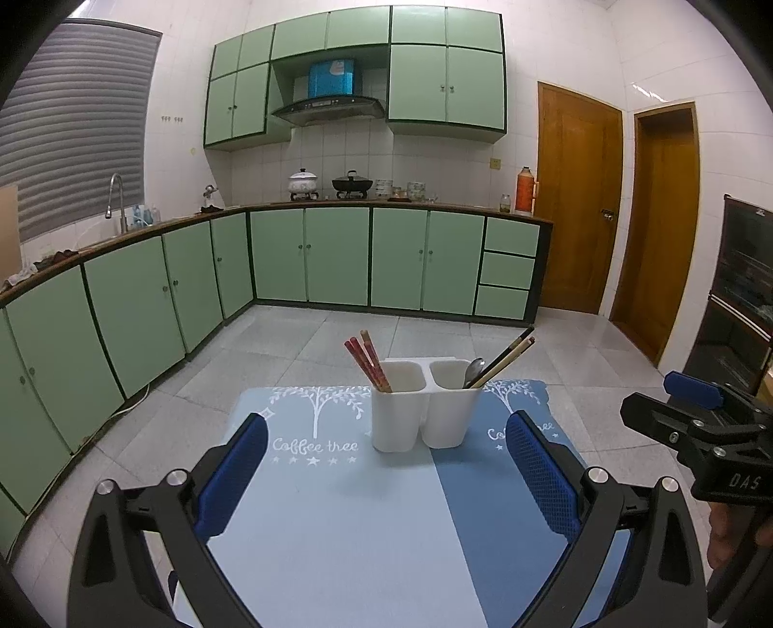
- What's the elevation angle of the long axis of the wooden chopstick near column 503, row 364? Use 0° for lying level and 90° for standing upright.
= 60°
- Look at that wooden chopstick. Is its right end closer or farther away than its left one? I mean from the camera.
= closer
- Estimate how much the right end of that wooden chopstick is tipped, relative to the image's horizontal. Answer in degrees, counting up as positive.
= 40
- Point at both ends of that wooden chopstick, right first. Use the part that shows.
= column 533, row 337 and column 471, row 389
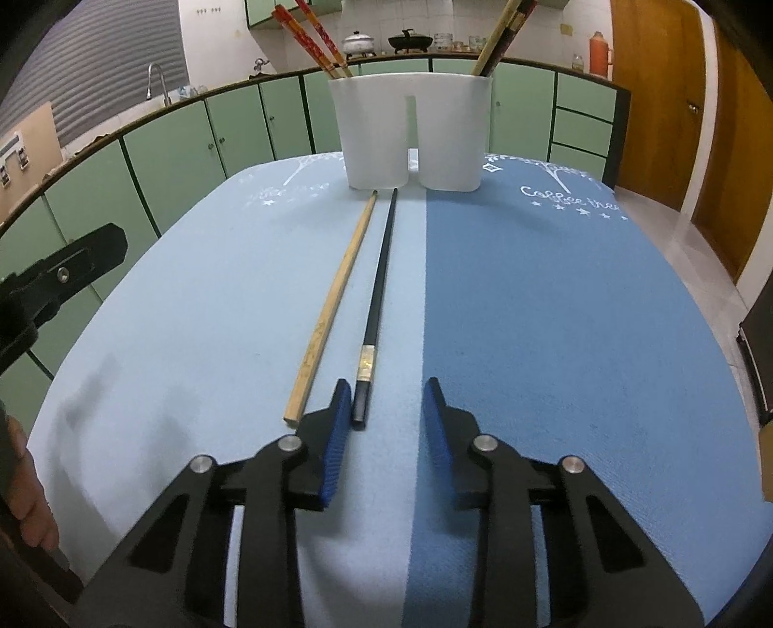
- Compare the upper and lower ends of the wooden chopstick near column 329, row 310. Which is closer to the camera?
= the lower end
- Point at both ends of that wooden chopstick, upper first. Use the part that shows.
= column 375, row 195 and column 290, row 426
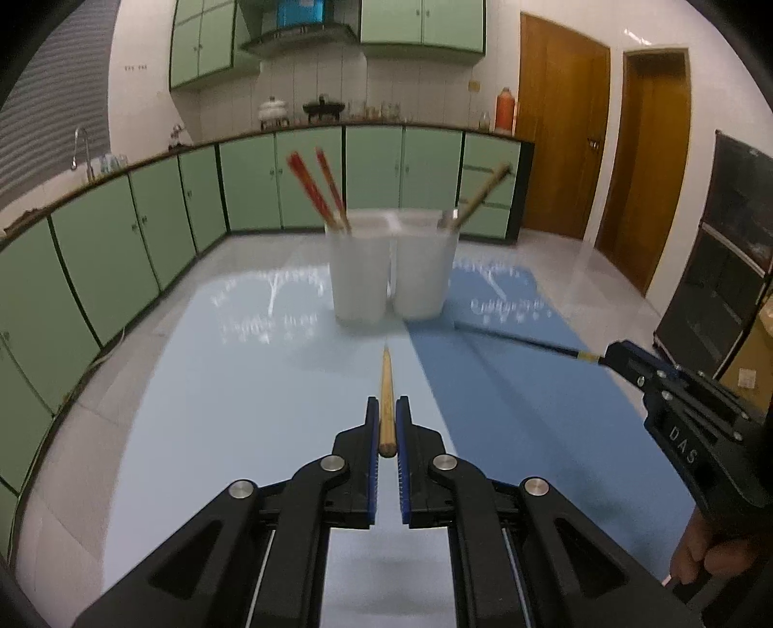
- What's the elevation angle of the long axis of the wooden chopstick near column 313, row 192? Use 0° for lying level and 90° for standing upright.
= 61°
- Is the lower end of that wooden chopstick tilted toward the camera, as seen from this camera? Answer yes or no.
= no
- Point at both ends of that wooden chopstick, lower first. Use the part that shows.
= column 336, row 231 and column 290, row 153
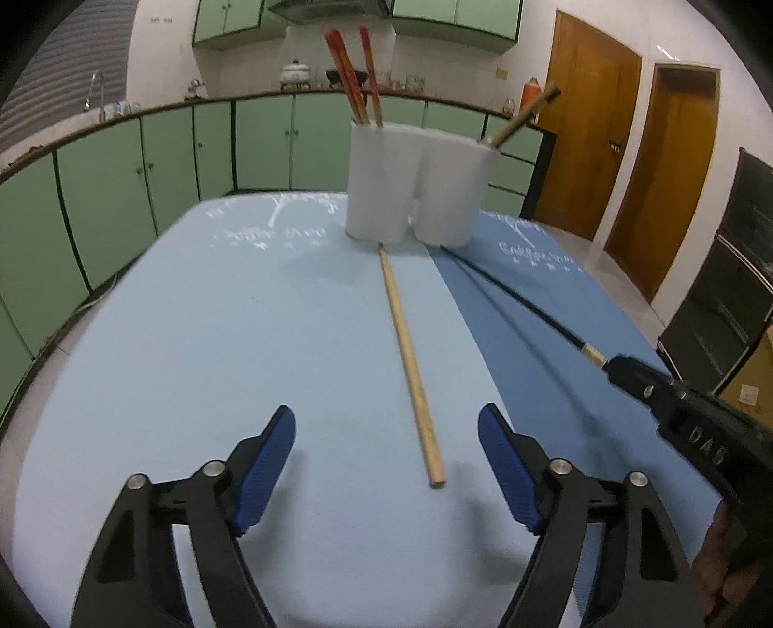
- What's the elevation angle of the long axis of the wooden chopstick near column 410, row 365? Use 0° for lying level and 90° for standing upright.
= 1°
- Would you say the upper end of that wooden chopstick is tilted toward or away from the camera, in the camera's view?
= away from the camera
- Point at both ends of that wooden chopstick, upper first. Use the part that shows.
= column 380, row 243 and column 439, row 487
